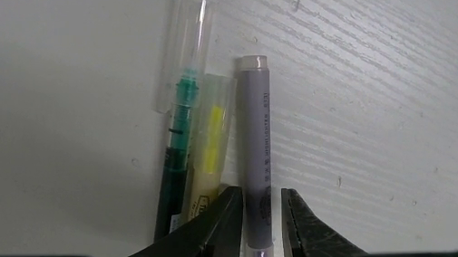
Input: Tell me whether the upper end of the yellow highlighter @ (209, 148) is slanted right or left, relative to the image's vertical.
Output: right
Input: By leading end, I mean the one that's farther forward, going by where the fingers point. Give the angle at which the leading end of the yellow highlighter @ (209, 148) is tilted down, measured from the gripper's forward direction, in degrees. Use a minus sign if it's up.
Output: -43
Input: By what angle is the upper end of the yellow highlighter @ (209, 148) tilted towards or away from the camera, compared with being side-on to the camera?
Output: 5° towards
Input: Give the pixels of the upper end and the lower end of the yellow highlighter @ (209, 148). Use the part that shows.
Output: (222, 76) and (197, 221)
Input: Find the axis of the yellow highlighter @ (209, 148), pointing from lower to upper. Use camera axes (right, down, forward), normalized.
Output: (0.18, -0.98, -0.02)
